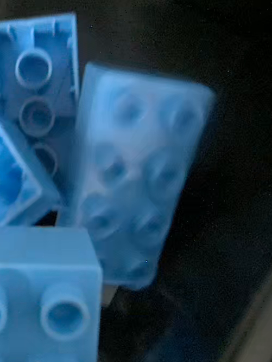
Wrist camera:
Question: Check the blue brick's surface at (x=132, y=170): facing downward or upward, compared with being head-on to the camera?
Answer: Down

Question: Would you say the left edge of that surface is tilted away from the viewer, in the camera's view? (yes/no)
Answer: No

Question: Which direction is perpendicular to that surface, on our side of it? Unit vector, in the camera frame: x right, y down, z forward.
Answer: x=0.25, y=0.25, z=-0.94

